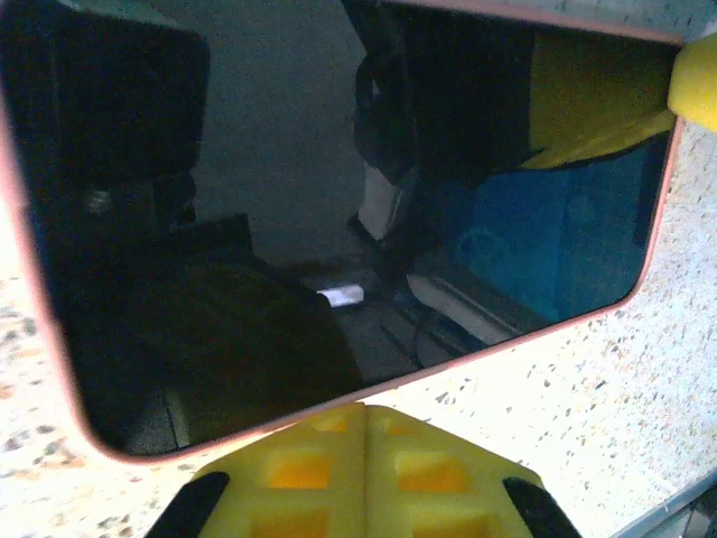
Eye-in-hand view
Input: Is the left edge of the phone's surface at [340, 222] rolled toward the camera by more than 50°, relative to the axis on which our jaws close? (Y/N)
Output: N
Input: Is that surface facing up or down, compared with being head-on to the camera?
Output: Down.
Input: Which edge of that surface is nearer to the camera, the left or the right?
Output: Left.
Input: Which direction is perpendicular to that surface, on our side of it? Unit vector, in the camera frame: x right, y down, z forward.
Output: x=0.47, y=0.30, z=-0.83
